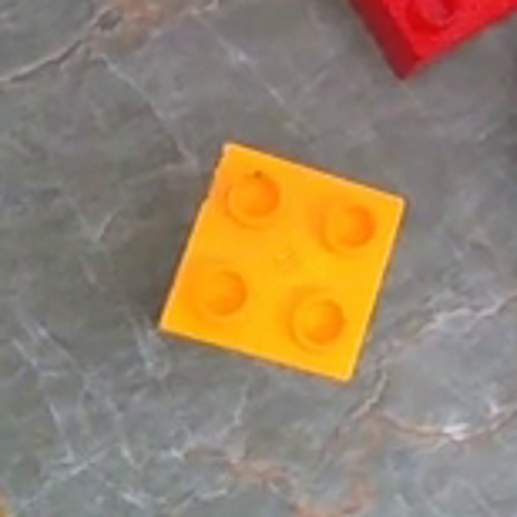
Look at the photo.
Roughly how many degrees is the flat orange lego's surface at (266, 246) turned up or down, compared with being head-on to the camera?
up by 3°

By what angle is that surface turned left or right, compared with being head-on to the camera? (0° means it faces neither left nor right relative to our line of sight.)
right by 4°

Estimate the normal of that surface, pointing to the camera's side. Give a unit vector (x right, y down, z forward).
[0.07, -0.05, -1.00]

